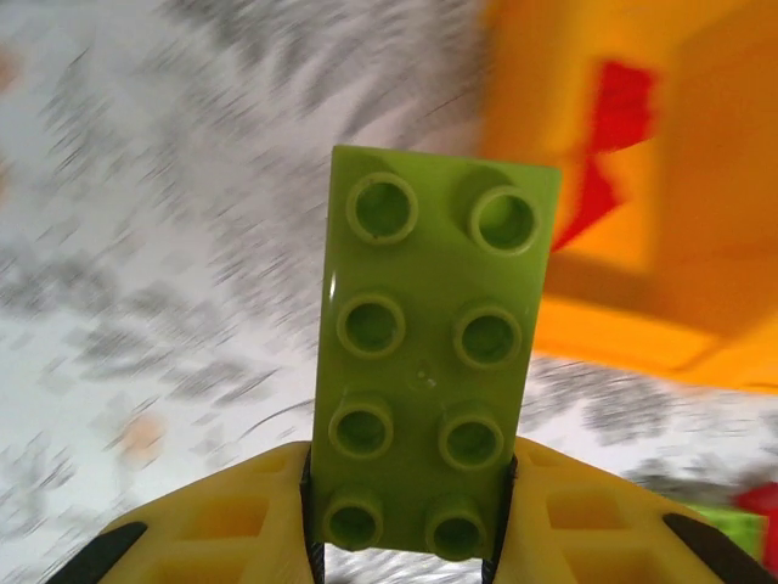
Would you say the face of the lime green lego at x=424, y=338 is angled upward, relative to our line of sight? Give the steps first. Normal (right, down, forward): x=-0.03, y=0.20, z=-0.98
Result: No
